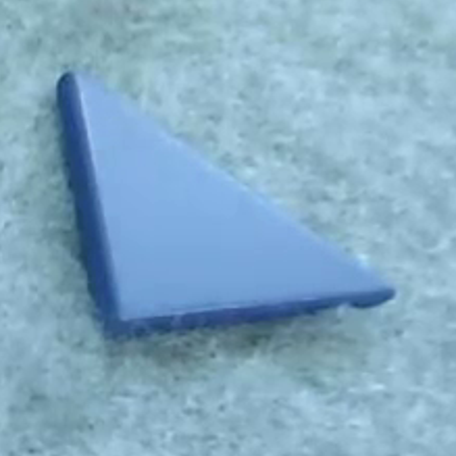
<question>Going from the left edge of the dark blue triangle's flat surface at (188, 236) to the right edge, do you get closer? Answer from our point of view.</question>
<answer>Nope.</answer>
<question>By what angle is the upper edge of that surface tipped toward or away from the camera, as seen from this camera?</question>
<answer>23° away.</answer>
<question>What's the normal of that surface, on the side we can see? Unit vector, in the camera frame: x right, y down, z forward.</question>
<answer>(0.37, -0.37, -0.85)</answer>
